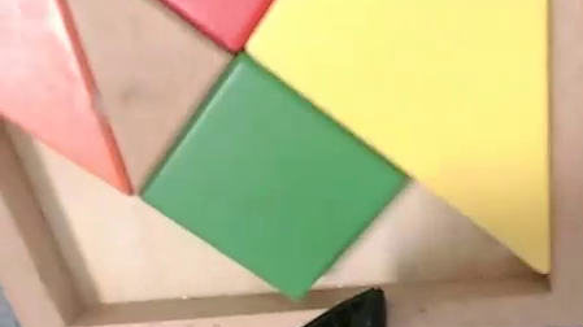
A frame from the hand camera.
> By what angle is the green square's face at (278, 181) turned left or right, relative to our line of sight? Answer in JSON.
{"direction": "left", "degrees": 15}
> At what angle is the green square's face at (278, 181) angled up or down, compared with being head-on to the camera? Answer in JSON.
{"direction": "down", "degrees": 24}
